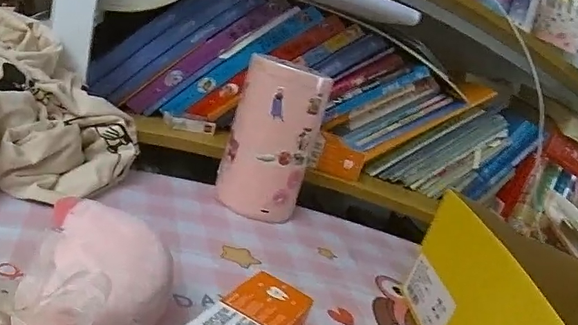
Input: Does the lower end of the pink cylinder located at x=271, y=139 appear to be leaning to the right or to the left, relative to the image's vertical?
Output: Left
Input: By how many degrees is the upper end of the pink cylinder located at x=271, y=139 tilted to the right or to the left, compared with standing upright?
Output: 0 deg
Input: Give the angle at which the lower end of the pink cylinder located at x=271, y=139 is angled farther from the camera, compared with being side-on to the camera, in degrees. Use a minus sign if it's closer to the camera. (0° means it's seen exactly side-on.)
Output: 12
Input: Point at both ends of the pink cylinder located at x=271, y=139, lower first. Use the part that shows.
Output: x=247, y=217 and x=293, y=63
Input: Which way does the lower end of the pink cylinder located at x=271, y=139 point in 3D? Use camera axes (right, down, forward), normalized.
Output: x=-0.31, y=0.92, z=0.24
